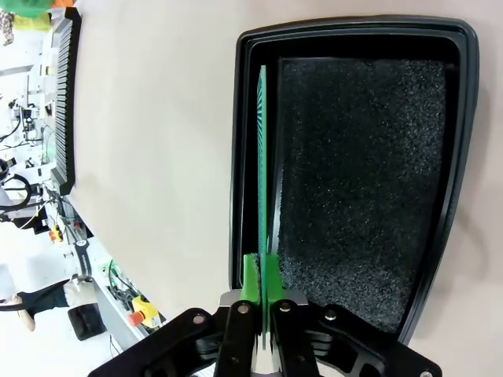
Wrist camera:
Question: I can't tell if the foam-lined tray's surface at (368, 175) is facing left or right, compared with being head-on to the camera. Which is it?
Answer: Left

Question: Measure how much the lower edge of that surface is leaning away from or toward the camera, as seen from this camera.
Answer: 6° away from the camera

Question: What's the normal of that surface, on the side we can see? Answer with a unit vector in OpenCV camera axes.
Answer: [-0.70, 0.14, -0.70]

